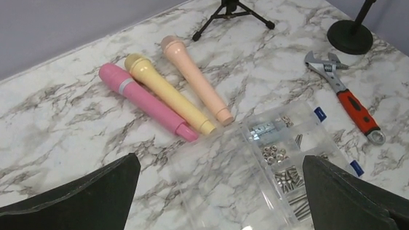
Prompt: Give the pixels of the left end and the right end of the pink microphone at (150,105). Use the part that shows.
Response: (101,67) and (196,139)

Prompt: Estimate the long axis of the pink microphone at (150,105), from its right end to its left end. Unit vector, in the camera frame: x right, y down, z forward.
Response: (-0.77, -0.56, 0.31)

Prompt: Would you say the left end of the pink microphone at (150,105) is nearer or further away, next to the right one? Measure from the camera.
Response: further away

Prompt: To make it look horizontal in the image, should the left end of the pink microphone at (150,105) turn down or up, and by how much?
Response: turn it down by 37°

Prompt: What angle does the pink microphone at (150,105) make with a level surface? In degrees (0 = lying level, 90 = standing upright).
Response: 4°

